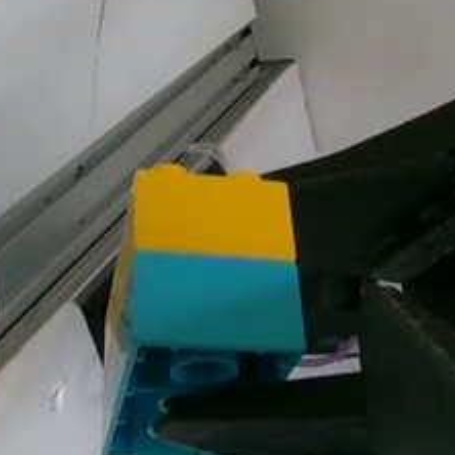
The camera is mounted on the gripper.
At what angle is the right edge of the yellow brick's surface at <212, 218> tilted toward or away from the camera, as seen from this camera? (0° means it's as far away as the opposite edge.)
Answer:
17 degrees away from the camera
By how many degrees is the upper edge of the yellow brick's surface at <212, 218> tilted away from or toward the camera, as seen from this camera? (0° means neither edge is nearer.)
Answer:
32 degrees away from the camera
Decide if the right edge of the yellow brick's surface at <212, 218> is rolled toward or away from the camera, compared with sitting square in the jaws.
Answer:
away from the camera
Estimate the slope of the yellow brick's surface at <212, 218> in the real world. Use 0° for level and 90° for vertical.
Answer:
51 degrees
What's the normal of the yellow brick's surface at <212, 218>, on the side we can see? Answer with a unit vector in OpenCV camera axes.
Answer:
x=0.27, y=-0.50, z=-0.82
